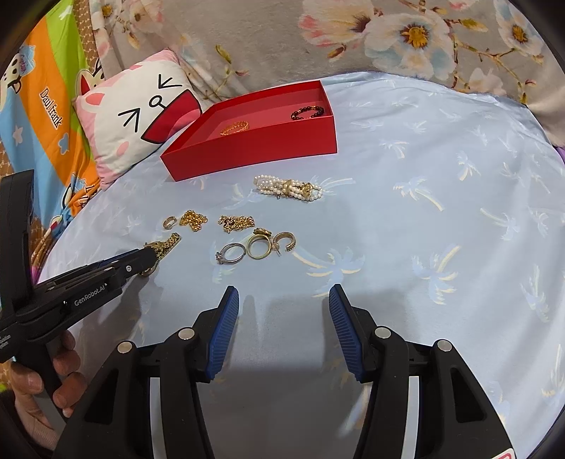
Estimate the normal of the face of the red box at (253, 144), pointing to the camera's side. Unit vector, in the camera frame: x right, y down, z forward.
(-0.09, 0.75, -0.66)
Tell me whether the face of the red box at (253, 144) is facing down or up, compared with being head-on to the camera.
down
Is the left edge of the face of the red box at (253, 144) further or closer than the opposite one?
further
